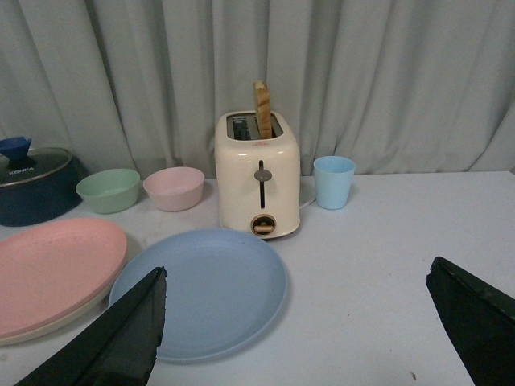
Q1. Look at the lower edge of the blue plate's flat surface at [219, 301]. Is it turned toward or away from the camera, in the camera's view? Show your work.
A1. Normal (right, down, forward): x=-0.04, y=-0.86, z=-0.50
Result: Toward.

